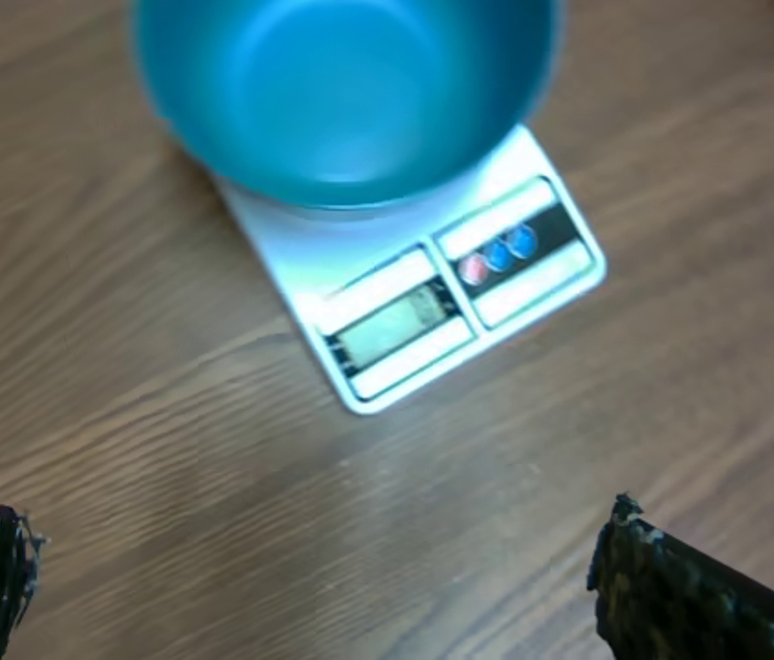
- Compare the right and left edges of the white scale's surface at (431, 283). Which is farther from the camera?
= the right edge
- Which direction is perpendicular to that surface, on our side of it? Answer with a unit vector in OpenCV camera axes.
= x=0.15, y=-0.05, z=-0.99
